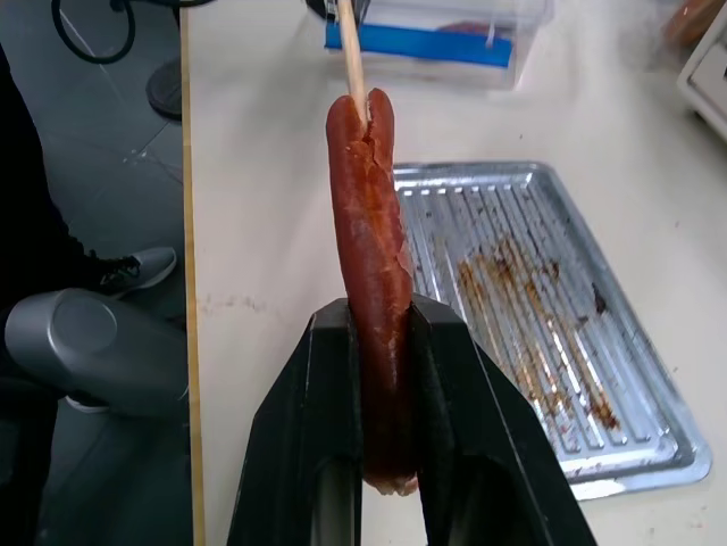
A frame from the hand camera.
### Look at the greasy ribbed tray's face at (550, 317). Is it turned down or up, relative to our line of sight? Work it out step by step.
Normal (right, down, forward): (0.01, -0.54, -0.84)
Result: up

